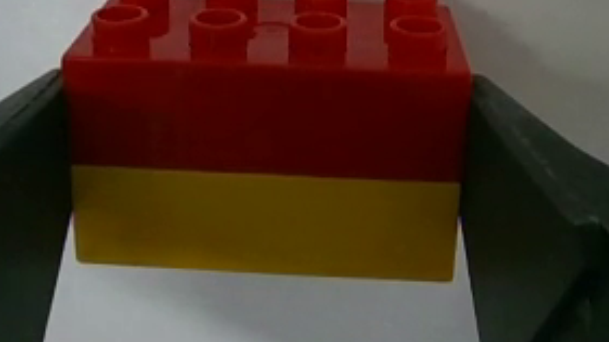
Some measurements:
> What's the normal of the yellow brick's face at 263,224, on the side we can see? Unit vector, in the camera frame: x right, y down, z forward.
(-0.03, 0.55, -0.83)
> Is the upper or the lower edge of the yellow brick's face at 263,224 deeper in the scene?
The lower edge
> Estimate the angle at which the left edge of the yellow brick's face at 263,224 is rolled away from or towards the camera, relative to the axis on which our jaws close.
2° away from the camera
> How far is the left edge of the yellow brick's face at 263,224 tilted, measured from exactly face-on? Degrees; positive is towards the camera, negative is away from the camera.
-5
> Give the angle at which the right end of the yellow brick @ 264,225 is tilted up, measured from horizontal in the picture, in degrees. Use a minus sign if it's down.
-3
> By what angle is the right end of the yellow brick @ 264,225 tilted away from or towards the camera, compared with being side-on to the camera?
3° towards the camera
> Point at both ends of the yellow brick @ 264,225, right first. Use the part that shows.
458,236 and 69,214
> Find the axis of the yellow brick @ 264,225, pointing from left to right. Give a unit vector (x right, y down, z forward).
(1.00, 0.05, -0.01)
